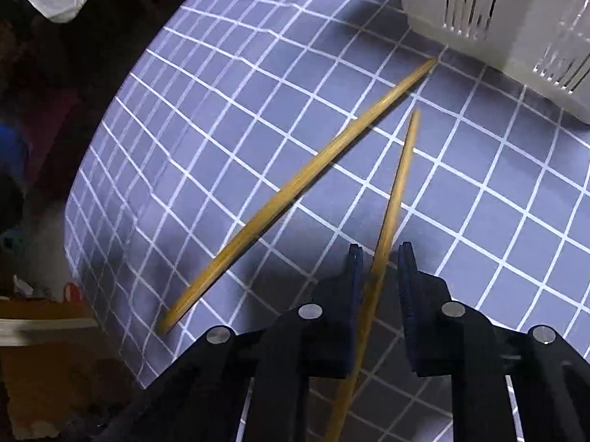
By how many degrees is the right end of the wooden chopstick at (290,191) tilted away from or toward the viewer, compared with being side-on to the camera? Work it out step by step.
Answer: Ends: right (436,59); left (159,332)
Axis, left to right (right, down, forward): x=0.70, y=-0.68, z=-0.22
Result: 15° toward
